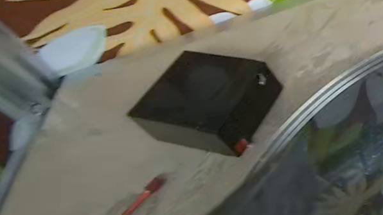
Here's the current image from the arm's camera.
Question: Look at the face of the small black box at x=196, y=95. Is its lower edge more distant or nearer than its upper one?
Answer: Nearer

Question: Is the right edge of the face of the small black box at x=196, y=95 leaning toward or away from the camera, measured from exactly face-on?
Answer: Toward the camera

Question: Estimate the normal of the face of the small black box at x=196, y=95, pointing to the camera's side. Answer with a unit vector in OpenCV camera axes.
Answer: [-0.52, -0.52, -0.68]

